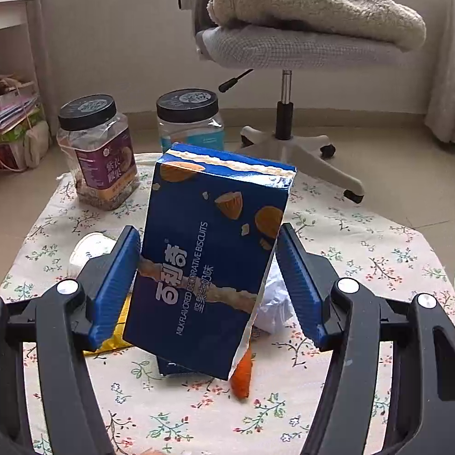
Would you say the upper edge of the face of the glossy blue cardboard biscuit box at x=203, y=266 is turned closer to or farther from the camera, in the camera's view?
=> closer
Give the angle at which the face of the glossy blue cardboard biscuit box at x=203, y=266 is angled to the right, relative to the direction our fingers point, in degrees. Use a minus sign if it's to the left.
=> -15
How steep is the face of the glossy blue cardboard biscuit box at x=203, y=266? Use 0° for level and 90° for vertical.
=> 57 deg
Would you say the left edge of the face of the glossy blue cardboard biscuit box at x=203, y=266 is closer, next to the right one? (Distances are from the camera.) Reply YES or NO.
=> NO
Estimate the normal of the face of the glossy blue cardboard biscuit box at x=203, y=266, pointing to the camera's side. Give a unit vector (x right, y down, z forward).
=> [-0.17, 0.18, -0.97]
